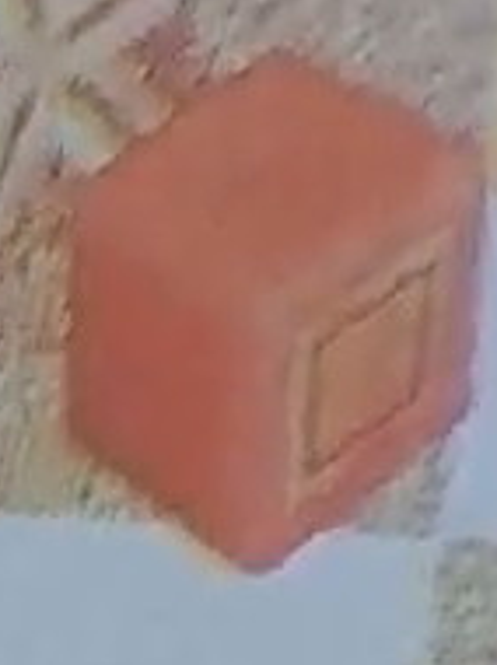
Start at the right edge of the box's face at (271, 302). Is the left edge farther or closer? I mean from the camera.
Farther.
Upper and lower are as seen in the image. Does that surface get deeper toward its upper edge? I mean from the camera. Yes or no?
Yes.
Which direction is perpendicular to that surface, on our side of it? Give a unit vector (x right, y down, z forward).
(-0.47, -0.16, -0.87)
